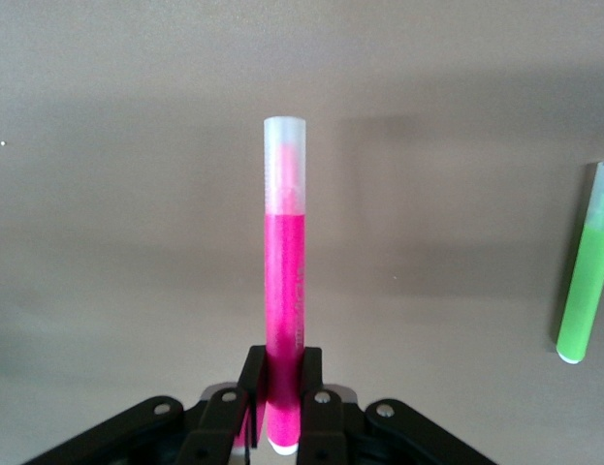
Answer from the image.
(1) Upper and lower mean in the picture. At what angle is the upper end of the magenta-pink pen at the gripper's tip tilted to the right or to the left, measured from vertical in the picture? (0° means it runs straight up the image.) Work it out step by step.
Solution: Ends: upper (286, 117); lower (283, 454)
Result: 0°
